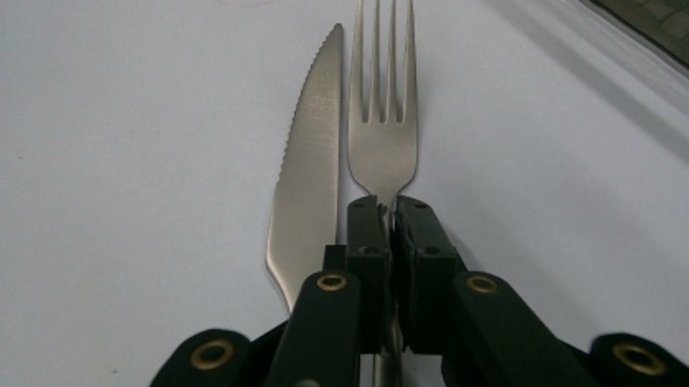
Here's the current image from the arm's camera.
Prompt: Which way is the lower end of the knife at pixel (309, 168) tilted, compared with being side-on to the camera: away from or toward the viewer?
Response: Toward the viewer

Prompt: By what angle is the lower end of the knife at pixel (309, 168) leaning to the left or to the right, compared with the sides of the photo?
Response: 10 degrees to the left

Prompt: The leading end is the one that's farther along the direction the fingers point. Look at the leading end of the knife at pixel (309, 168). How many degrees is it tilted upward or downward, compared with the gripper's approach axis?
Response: 53 degrees upward

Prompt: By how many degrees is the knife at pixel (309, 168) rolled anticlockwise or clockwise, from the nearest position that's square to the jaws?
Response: 8 degrees clockwise

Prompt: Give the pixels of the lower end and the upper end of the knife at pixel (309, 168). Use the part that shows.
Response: (286, 307) and (334, 22)

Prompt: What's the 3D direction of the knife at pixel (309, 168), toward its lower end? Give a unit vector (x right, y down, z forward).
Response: x=-0.12, y=0.93, z=-0.34

